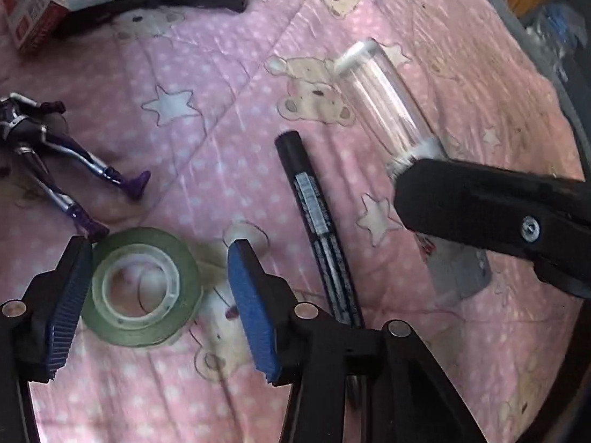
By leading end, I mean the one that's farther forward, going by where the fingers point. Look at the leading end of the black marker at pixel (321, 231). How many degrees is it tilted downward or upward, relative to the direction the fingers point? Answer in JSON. {"direction": "up", "degrees": 44}
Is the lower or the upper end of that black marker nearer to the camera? Lower
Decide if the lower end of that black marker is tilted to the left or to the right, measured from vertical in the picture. Right
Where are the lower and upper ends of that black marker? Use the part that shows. (350, 332) and (283, 133)
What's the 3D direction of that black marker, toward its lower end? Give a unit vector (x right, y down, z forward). x=0.32, y=0.92, z=-0.24
